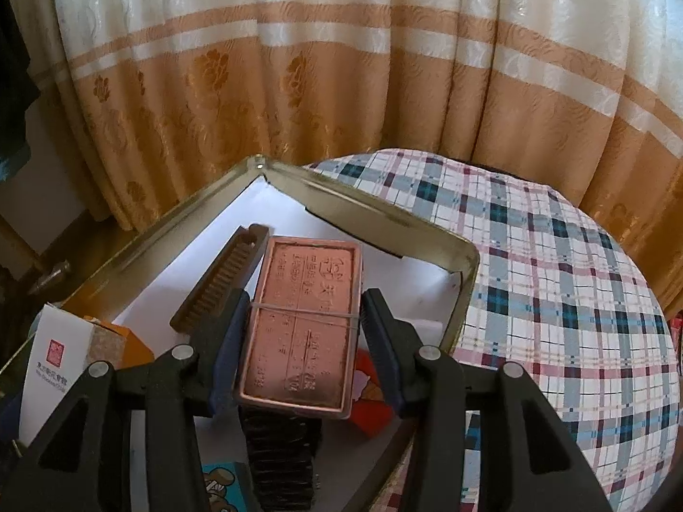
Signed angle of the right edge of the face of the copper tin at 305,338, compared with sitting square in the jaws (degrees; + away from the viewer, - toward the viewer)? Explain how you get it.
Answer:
Normal (right, down, forward): x=0.06, y=-0.49, z=-0.87
Line between the fingertips: x=0.99, y=-0.01, z=0.13
Result: -3
